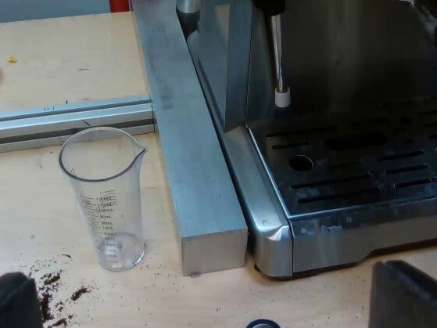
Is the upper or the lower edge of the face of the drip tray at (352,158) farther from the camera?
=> The upper edge
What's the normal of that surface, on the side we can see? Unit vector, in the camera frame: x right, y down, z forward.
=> (0.02, -0.71, -0.70)
